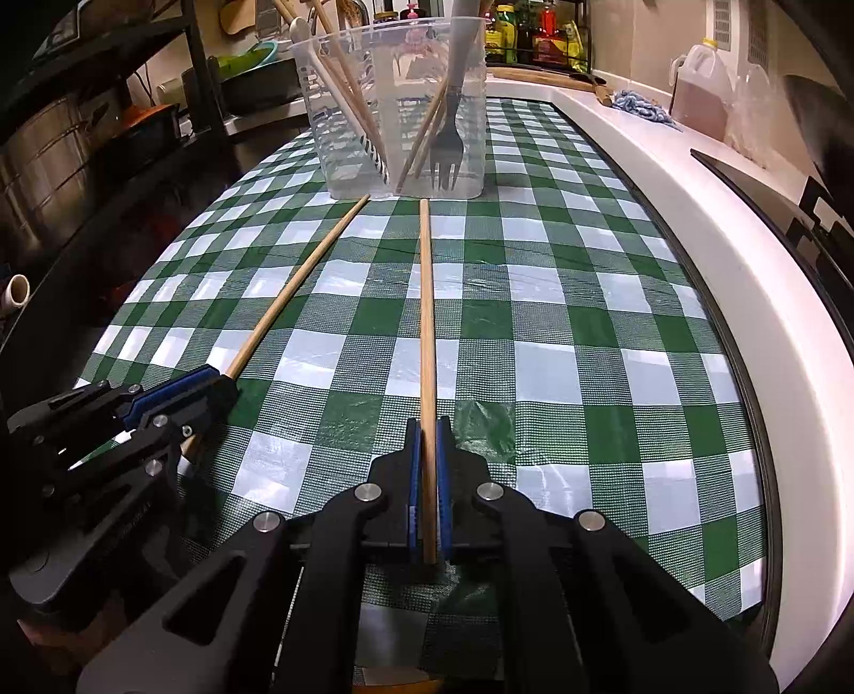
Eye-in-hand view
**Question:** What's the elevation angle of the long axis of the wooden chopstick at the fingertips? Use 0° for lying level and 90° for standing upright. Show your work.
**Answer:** Ends: upper [425, 199]; lower [430, 564]
Axis, lower to upper (right, down, forward): [-0.01, -0.77, 0.63]
Up: [-0.07, -0.61, -0.79]
Result: 2°

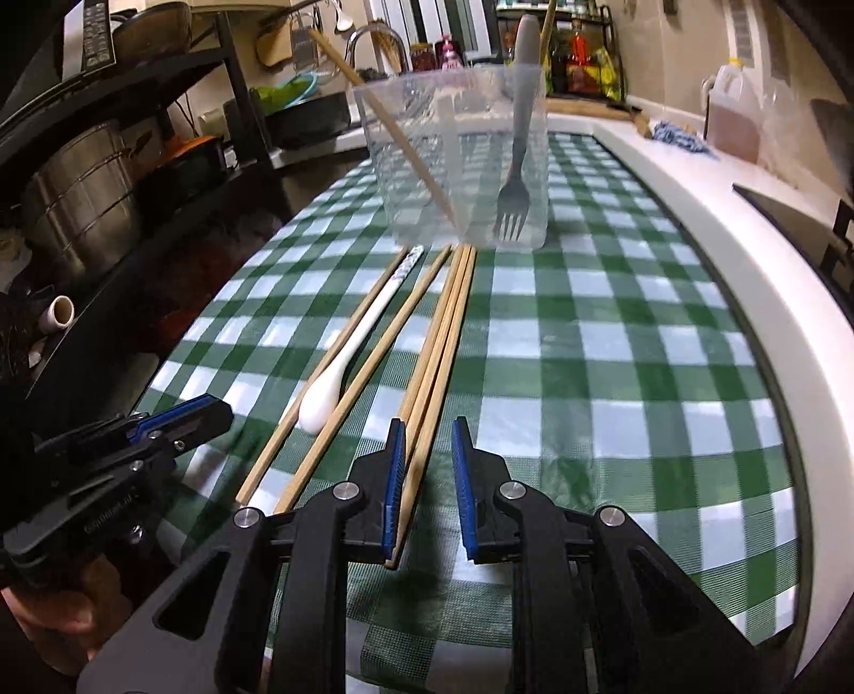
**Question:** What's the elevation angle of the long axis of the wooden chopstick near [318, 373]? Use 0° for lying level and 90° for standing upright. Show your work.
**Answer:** Ends: lower [240, 504]; upper [407, 247]
Axis, upper to lower (right, down, forward): [-0.35, 0.72, -0.60]
Up: [-0.16, -0.68, -0.72]
Result: 0°

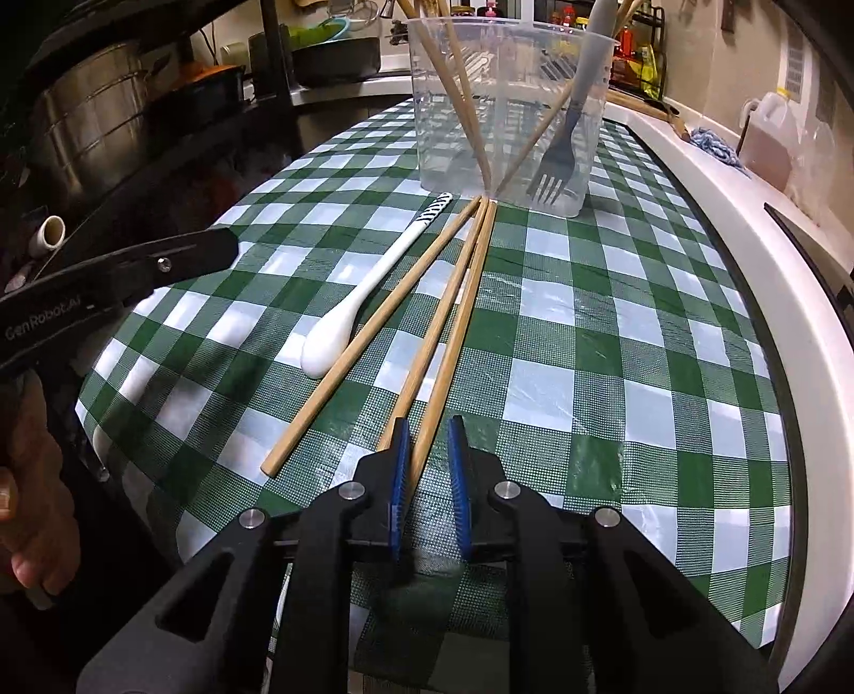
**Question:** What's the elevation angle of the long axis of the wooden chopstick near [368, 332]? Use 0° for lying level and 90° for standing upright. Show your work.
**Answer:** Ends: upper [480, 196]; lower [266, 474]
Axis, lower to upper (right, down, forward): [0.45, -0.72, 0.53]
Up: [-0.04, -0.61, -0.80]
Result: 0°

